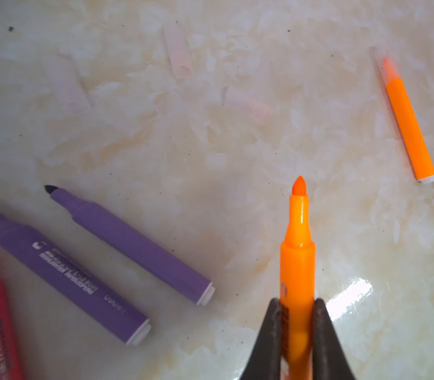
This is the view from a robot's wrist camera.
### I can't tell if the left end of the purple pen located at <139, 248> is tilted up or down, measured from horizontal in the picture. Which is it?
up

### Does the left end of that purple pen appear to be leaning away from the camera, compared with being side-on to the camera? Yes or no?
yes

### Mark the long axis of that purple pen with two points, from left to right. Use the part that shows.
<47, 184> and <211, 297>

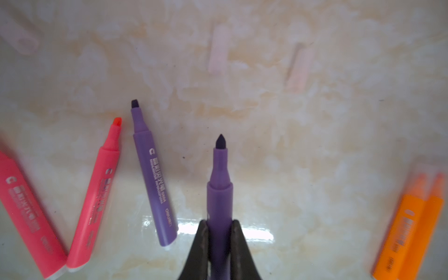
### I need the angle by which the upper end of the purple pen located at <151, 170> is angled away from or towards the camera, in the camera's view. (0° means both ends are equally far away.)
towards the camera by 7 degrees

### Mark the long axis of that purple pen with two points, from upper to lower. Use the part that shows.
<132, 99> and <170, 243>

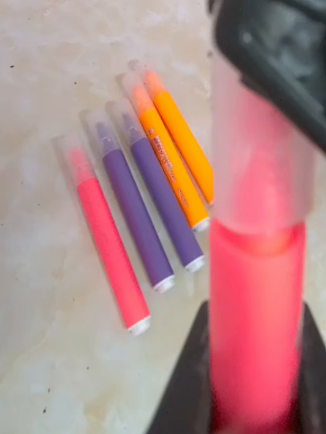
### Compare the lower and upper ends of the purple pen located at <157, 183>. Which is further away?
the upper end

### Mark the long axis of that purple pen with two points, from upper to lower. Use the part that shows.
<117, 99> and <197, 270>

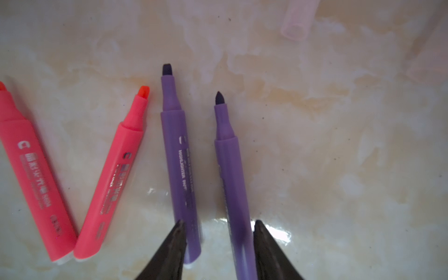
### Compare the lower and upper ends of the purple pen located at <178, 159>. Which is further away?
the lower end

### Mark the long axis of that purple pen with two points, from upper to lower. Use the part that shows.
<164, 64> and <193, 262>

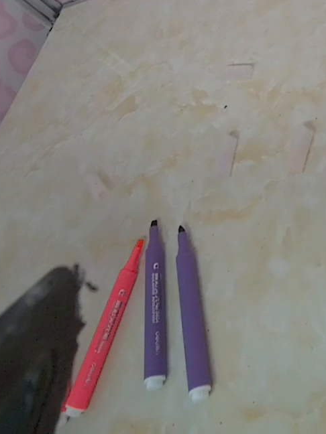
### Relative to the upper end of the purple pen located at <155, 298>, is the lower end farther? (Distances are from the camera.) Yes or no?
no

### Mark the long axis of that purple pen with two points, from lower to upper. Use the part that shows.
<156, 389> and <154, 219>

